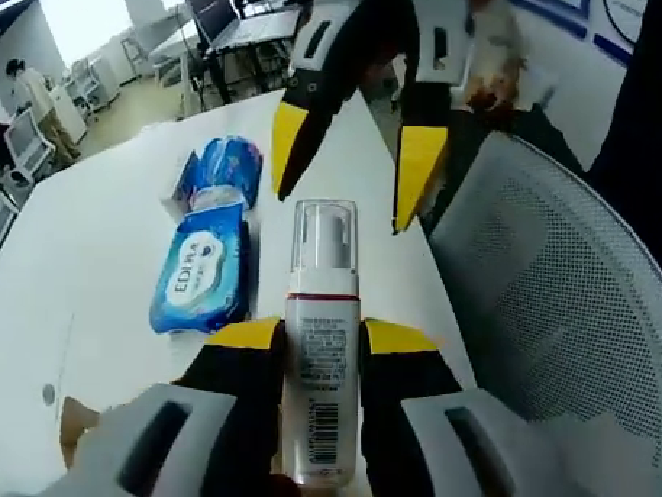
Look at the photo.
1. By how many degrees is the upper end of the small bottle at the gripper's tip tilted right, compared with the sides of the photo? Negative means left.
0
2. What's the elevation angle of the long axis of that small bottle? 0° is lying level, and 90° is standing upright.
10 degrees
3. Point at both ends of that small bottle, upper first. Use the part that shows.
(322, 201) and (322, 487)
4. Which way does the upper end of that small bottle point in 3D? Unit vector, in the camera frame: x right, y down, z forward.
x=-0.01, y=-0.92, z=0.39
